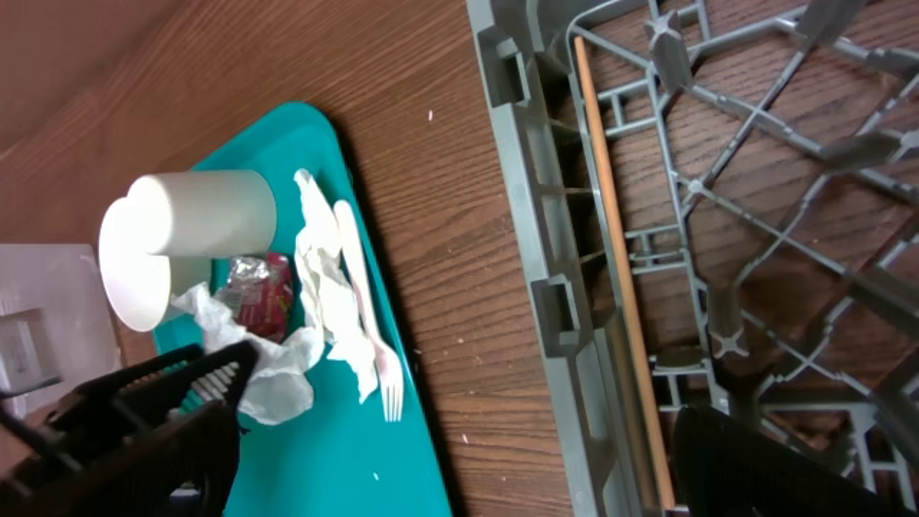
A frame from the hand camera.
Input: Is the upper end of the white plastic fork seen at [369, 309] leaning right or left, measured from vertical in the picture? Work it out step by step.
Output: Ends: upper [336, 202]; lower [402, 419]
Result: left
